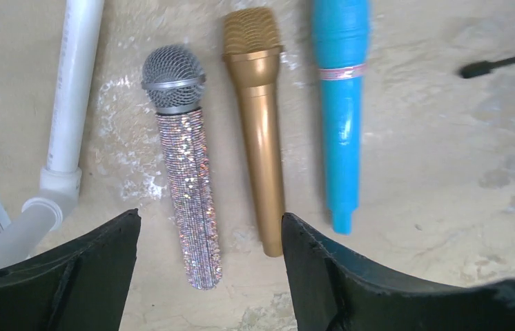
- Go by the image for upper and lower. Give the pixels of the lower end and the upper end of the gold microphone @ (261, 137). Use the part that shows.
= (273, 257) and (248, 8)
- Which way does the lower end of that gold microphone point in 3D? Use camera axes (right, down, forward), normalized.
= x=0.10, y=0.88, z=0.47
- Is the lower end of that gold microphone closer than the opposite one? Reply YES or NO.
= NO
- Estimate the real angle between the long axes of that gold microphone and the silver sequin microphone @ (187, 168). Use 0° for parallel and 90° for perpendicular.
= 5°
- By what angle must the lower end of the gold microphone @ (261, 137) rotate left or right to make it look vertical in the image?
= turn it left by 6°
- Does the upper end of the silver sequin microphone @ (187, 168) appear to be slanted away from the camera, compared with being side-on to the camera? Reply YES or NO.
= NO
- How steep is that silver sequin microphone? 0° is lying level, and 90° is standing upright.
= 3°
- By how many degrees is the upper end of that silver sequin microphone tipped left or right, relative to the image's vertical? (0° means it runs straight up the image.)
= left by 9°
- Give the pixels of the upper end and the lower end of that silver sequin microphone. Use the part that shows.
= (167, 45) and (207, 289)
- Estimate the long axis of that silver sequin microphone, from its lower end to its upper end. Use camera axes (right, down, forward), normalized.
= x=-0.05, y=-0.91, z=-0.41
